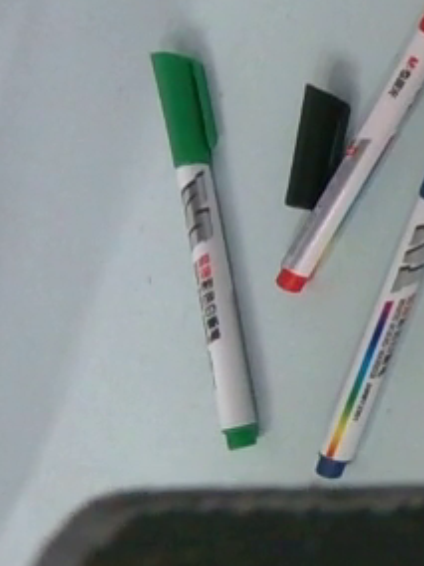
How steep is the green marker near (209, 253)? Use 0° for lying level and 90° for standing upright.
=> 1°
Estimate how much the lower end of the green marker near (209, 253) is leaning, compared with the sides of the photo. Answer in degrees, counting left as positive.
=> -10
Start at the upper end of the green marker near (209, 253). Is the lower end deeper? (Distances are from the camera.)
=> No
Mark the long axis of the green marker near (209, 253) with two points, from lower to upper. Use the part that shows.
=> (243, 447) and (176, 52)
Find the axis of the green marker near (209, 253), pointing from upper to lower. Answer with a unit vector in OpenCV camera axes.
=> x=0.15, y=0.98, z=-0.13
